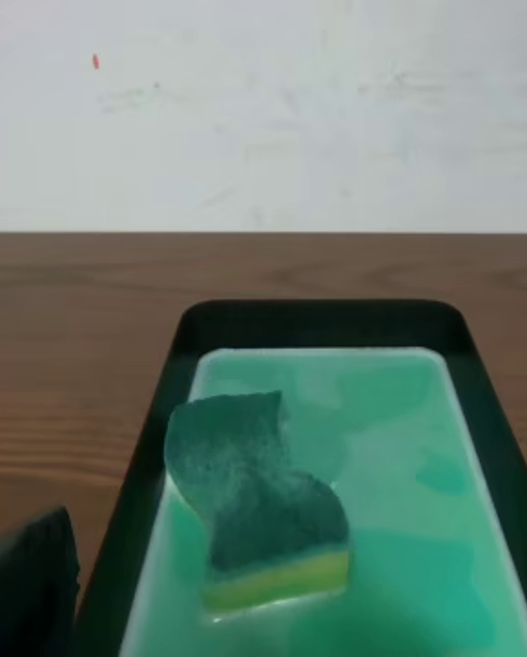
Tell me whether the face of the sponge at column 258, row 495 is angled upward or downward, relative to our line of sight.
up
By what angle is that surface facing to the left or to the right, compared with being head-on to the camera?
left by 4°
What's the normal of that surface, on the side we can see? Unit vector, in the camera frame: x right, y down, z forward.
x=-0.03, y=-0.83, z=-0.56
